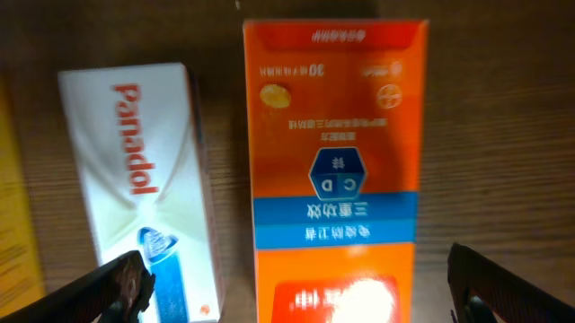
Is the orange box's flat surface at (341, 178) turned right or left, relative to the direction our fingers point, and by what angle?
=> right by 4°
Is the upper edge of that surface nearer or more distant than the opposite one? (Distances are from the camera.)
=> nearer
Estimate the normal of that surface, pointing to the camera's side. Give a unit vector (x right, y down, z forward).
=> x=0.06, y=0.17, z=-0.98
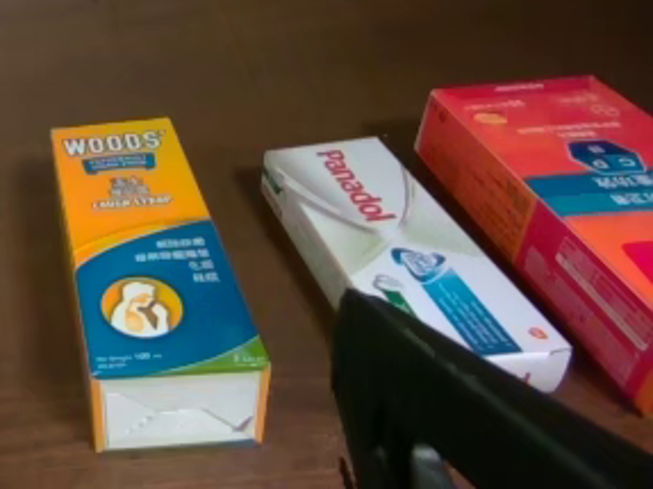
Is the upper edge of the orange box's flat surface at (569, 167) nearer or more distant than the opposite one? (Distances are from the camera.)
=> more distant
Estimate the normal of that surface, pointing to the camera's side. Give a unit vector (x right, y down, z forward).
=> x=0.13, y=-0.73, z=-0.67
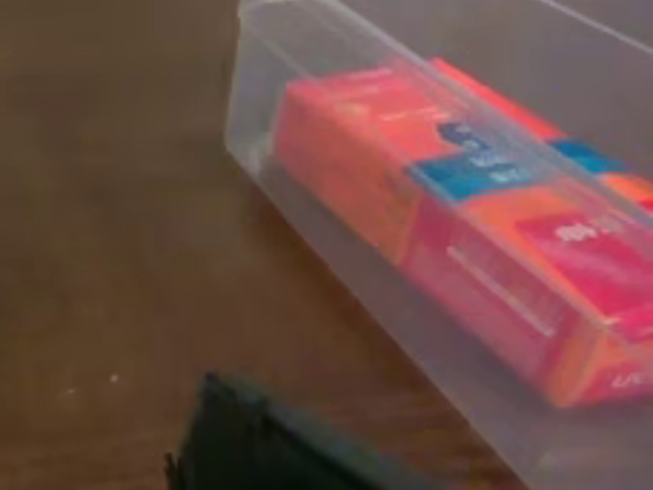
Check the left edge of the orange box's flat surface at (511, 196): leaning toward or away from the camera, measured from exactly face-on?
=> away
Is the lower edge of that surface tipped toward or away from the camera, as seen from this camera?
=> away
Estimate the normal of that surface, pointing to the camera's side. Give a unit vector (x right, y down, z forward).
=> x=-0.87, y=0.22, z=-0.44
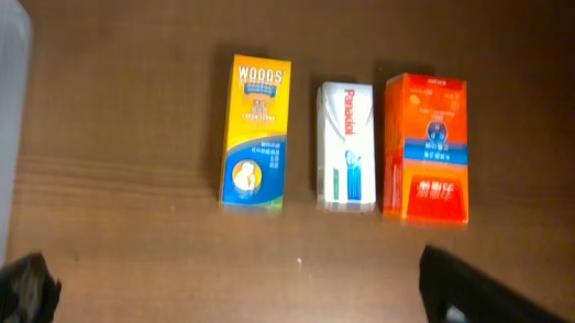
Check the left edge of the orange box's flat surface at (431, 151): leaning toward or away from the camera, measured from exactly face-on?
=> toward
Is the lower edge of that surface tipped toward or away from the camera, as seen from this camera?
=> toward
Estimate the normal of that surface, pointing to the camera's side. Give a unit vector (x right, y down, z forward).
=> x=0.27, y=-0.09, z=-0.96
